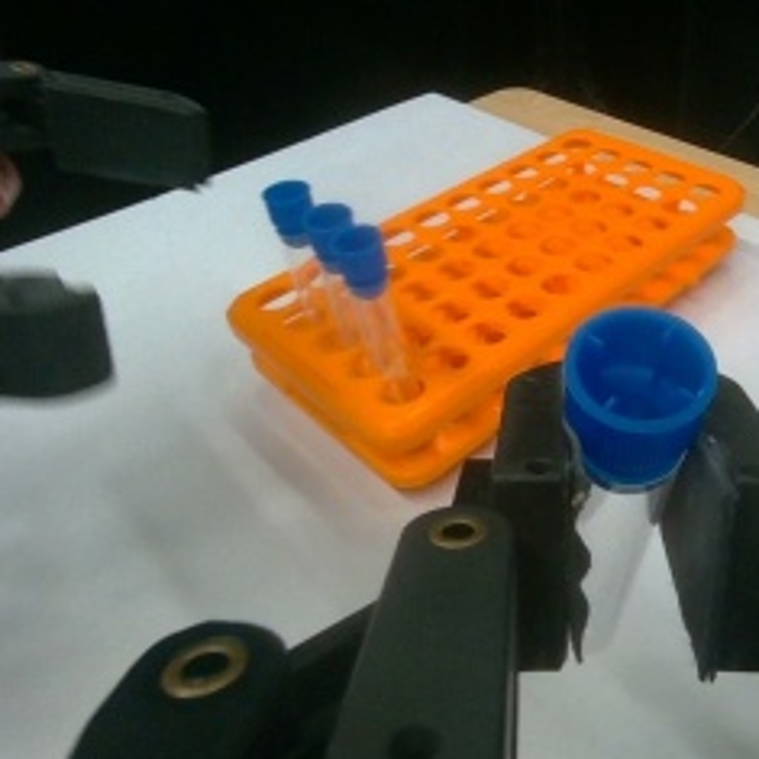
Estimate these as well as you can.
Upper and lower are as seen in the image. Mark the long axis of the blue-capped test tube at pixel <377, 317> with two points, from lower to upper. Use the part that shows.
<402, 403> and <351, 228>
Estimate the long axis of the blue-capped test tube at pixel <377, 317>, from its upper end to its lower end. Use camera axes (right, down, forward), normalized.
x=0.20, y=0.64, z=0.74
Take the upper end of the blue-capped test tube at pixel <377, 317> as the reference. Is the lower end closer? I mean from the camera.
no
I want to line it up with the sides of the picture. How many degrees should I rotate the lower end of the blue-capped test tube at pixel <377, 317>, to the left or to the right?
turn it left by 16°
